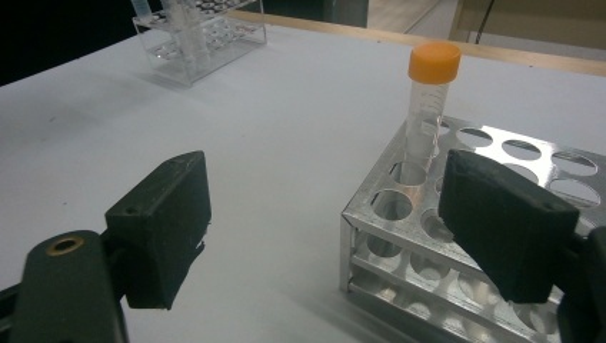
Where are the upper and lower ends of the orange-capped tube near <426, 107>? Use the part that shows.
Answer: <437, 41> and <415, 167>
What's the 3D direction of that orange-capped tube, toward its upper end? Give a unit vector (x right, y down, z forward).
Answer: [-0.12, -0.72, -0.68]
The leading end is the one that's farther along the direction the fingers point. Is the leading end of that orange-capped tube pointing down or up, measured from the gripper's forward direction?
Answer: Down
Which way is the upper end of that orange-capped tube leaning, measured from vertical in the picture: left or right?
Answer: Right
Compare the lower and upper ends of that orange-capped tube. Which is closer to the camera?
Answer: Upper
